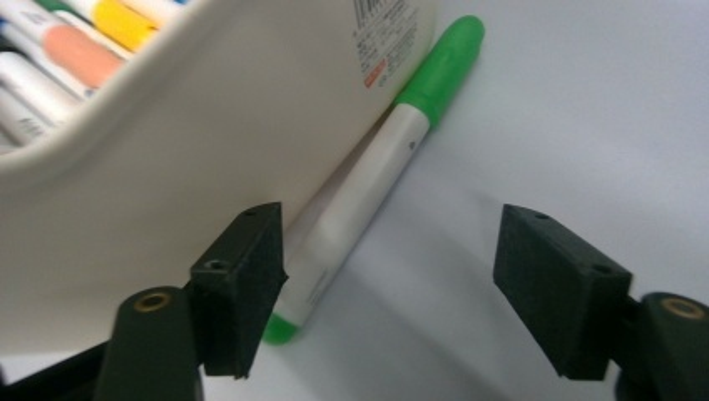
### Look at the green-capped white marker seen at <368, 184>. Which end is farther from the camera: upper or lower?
The upper end.

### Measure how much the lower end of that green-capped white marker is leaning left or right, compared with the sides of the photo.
Left by 33°.

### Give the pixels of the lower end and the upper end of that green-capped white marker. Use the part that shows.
<267, 341> and <476, 17>

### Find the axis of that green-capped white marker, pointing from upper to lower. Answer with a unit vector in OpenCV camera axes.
(-0.53, 0.82, -0.20)

